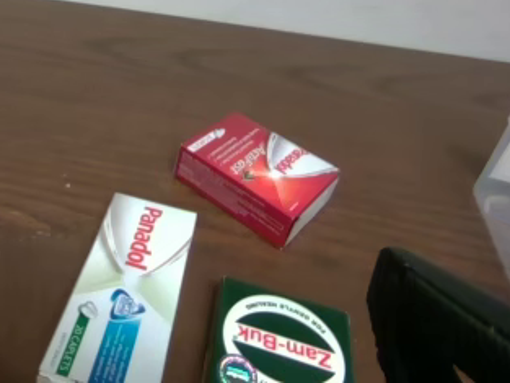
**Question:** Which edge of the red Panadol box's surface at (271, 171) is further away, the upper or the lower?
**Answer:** Upper.

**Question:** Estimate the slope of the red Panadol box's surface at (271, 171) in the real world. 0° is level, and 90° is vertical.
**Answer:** 1 deg.

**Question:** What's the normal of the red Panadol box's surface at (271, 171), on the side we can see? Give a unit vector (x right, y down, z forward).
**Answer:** (0.26, -0.72, -0.65)

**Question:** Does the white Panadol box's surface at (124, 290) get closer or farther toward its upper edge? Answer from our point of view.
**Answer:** Farther.

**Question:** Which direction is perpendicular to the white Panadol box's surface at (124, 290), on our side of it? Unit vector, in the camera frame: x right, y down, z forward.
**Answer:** (0.25, -0.74, -0.63)

